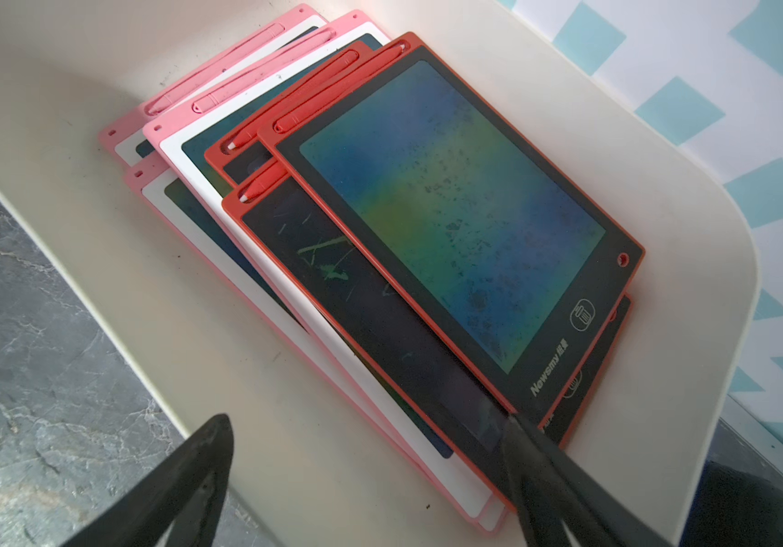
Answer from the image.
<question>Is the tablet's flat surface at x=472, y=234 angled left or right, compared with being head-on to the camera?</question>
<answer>right</answer>
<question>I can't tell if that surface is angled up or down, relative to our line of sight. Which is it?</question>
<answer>up</answer>
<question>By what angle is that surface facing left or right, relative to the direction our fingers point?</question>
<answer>12 degrees right</answer>
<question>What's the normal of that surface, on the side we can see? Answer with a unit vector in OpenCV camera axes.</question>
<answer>[0.21, -0.28, -0.93]</answer>
